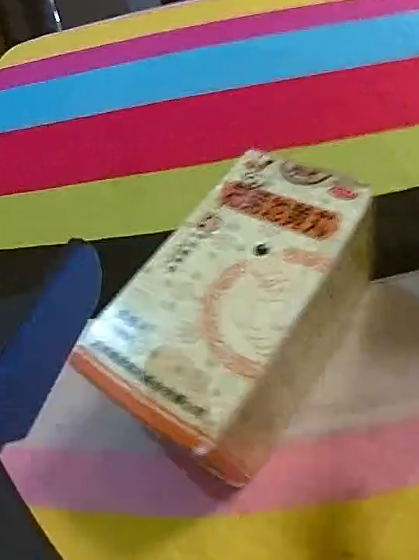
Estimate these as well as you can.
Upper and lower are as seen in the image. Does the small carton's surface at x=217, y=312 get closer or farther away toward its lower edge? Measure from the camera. Closer
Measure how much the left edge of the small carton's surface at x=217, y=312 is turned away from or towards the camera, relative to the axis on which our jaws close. Away by 8°
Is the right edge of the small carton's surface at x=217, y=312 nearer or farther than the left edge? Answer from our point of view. Nearer
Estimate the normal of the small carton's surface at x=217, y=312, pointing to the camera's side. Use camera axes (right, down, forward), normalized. (-0.25, -0.52, -0.82)
